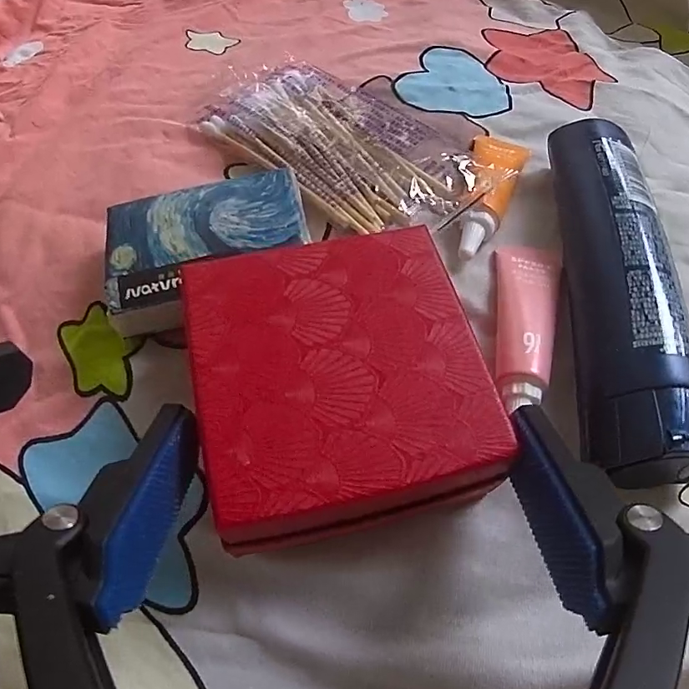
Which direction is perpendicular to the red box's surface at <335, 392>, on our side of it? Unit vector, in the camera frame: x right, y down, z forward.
x=0.00, y=-0.49, z=-0.87
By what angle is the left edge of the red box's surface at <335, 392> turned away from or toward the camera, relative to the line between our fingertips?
0°
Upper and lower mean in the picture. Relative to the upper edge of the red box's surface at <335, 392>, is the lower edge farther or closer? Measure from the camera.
closer
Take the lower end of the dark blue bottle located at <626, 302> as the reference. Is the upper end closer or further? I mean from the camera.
further
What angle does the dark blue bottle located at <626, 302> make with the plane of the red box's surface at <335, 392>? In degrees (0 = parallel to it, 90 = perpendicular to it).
1°
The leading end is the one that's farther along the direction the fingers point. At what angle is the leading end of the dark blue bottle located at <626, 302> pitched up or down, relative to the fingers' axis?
40° up
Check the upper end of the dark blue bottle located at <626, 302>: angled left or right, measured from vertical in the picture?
left
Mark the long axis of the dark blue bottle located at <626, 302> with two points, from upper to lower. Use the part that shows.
<582, 120> and <646, 489>
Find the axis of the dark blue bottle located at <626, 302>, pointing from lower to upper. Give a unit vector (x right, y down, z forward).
x=0.16, y=-0.87, z=0.47
